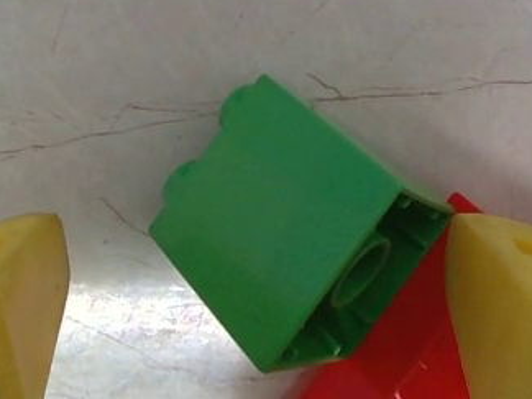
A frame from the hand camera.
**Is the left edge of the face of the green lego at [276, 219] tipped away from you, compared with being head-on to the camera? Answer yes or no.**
yes

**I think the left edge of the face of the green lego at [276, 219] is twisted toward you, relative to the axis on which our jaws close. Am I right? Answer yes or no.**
no

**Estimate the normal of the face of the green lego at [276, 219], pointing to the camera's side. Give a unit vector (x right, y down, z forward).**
x=-0.41, y=-0.15, z=-0.90

